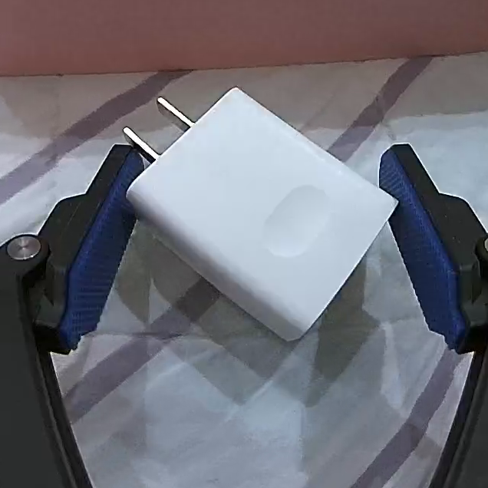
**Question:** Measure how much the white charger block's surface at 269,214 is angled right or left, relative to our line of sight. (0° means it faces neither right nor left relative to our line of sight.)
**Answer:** 12 degrees right

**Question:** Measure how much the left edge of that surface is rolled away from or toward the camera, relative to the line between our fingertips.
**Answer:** 9 degrees toward

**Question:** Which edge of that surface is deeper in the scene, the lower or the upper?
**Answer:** upper

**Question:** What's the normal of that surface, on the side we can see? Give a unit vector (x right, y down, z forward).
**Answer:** x=0.15, y=-0.21, z=-0.97

